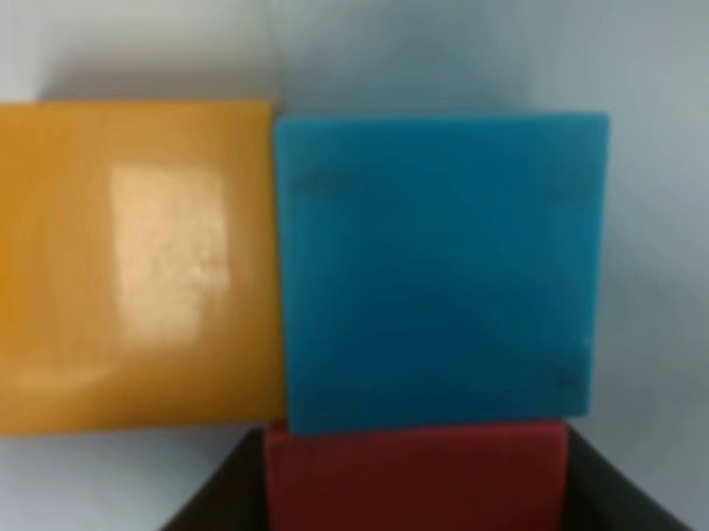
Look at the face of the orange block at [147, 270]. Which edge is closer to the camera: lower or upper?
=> Upper
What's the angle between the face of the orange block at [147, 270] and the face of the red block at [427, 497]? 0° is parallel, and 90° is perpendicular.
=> 4°
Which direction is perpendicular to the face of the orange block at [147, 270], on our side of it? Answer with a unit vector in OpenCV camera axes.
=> x=0.02, y=0.18, z=-0.98
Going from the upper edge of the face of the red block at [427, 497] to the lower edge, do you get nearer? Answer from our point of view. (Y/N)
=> N
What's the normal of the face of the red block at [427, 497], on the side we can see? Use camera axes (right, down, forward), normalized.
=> x=0.04, y=0.25, z=-0.97
